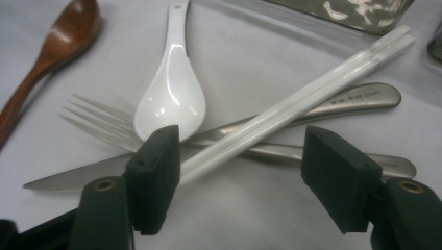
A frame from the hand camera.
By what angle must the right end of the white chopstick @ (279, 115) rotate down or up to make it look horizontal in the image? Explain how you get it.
Ends: right (412, 32); left (176, 178)
Result: turn it down by 32°
